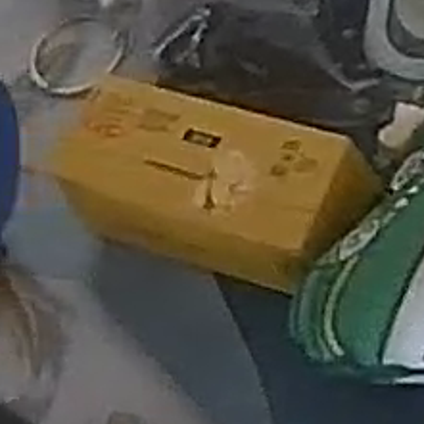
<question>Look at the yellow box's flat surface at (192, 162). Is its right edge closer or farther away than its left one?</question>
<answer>Closer.</answer>
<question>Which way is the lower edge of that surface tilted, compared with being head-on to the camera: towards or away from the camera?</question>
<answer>Towards.</answer>
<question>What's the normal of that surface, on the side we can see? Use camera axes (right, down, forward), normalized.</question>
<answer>x=-0.34, y=-0.43, z=-0.84</answer>
